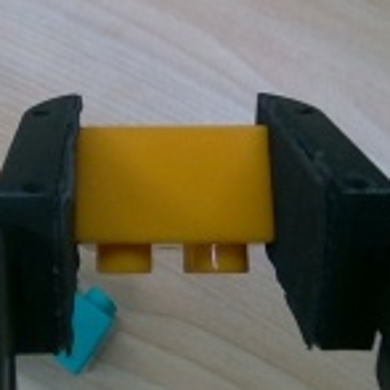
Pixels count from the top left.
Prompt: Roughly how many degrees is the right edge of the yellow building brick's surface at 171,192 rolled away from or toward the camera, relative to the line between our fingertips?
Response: Away by 1 degree

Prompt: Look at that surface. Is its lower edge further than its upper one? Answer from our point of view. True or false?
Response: False

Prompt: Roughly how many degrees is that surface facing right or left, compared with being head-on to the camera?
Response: Right by 7 degrees

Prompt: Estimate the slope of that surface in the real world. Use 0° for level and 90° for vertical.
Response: 7 degrees

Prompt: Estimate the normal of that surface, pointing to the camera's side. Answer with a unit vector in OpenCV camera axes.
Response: (0.15, -0.15, -0.98)

